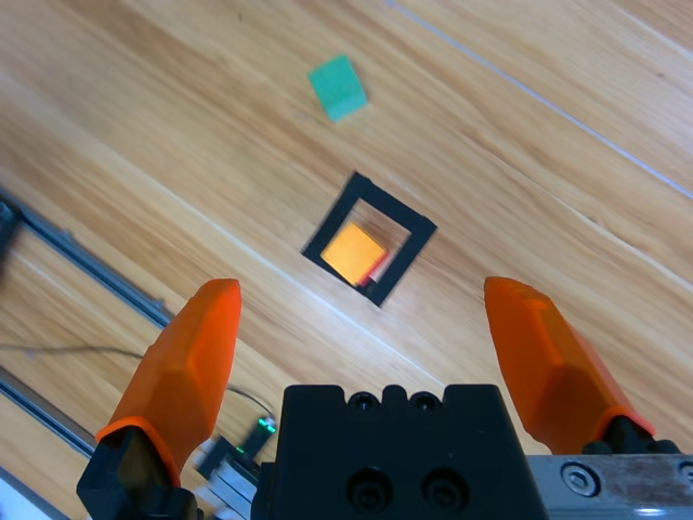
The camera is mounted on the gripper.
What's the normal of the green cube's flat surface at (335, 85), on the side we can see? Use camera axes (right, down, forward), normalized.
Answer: x=-0.13, y=0.09, z=-0.99
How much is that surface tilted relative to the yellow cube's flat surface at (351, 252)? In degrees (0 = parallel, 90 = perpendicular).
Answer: 3 degrees
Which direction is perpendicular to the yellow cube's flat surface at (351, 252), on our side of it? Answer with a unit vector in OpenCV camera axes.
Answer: x=-0.18, y=0.08, z=-0.98
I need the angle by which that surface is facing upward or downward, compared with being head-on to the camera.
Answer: 4 degrees down
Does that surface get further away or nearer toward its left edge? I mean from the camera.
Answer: further away
